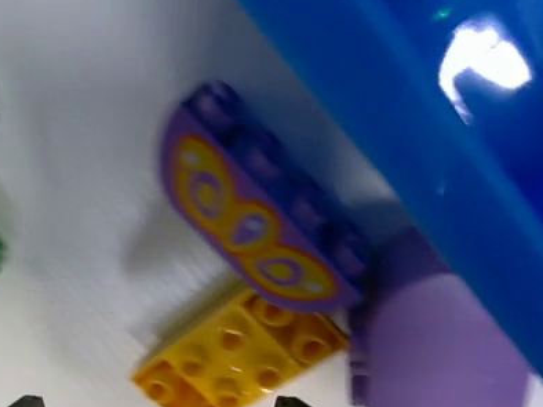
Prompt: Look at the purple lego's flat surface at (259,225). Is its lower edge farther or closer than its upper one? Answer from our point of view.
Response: farther

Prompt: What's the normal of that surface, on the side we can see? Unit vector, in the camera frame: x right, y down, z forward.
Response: x=-0.05, y=0.33, z=-0.94

